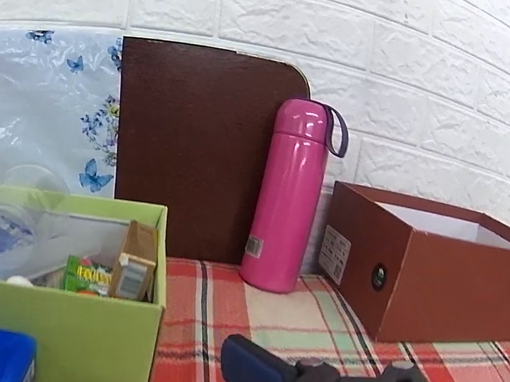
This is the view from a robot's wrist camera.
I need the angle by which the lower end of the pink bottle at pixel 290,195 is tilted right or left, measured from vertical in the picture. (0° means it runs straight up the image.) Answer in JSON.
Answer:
{"direction": "left", "degrees": 15}
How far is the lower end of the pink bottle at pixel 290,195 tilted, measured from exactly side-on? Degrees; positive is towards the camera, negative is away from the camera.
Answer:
1
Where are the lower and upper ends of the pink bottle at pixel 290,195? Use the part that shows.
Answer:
262,289 and 311,100
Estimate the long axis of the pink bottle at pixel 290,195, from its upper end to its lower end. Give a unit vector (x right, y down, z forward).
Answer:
x=-0.27, y=0.96, z=0.00
